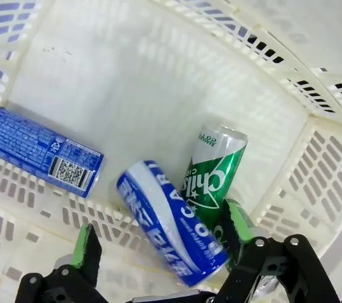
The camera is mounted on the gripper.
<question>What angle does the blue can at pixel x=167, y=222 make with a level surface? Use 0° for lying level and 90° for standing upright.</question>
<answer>38 deg</answer>
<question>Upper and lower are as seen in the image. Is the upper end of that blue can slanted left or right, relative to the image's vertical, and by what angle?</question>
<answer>left by 34 deg</answer>
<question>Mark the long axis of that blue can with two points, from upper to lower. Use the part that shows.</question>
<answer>x=130, y=166 and x=206, y=277</answer>
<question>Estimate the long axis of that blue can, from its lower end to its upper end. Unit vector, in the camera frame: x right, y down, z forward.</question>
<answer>[-0.57, -0.75, 0.32]</answer>
